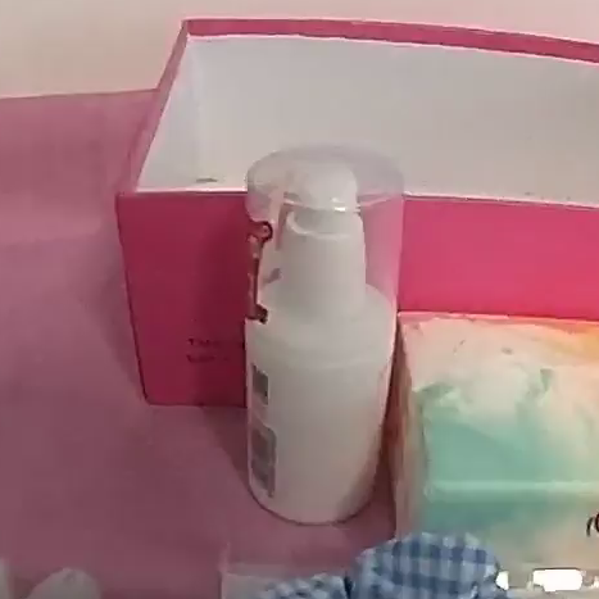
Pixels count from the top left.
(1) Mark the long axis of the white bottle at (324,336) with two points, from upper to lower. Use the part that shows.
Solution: (331,149) and (315,524)
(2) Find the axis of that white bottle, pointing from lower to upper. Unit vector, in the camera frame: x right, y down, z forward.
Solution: [0.02, -0.92, -0.39]
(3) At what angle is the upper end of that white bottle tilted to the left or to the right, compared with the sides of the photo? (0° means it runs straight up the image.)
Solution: to the right by 3°
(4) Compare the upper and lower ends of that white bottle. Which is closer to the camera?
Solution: the upper end
